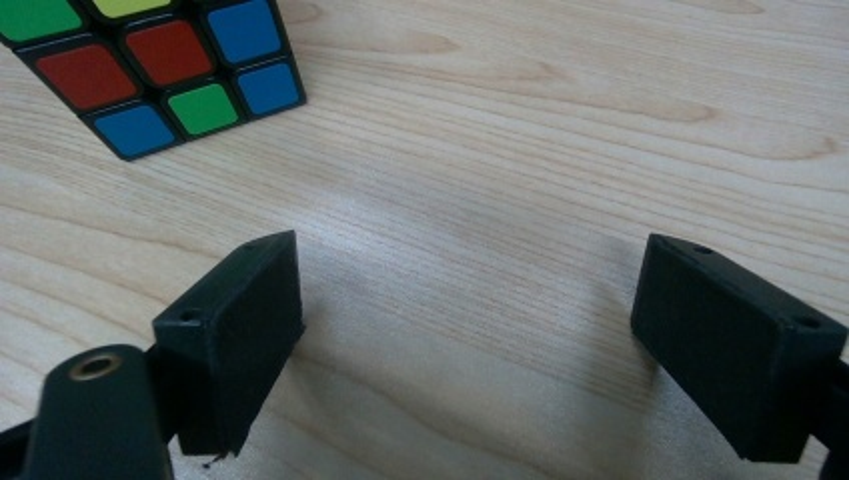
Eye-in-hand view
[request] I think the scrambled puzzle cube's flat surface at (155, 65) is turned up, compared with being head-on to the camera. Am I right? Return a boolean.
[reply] false
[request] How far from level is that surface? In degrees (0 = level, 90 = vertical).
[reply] 89 degrees
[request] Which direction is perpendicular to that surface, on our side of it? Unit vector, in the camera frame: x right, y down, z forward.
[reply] x=0.42, y=0.80, z=-0.44
